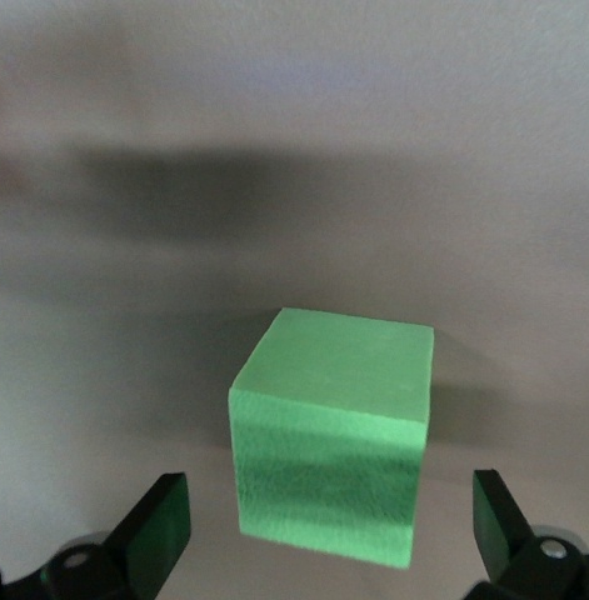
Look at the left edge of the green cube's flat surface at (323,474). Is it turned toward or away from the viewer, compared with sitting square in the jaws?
Away from the viewer.
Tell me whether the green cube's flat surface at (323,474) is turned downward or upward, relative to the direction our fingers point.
Downward.
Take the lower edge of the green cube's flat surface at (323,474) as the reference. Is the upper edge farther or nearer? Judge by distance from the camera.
Nearer.
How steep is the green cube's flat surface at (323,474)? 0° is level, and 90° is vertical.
1 deg.
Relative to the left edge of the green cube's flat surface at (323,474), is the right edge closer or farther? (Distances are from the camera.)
Closer.
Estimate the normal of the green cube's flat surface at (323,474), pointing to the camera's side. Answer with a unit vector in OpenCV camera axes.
[-0.32, 0.38, -0.87]
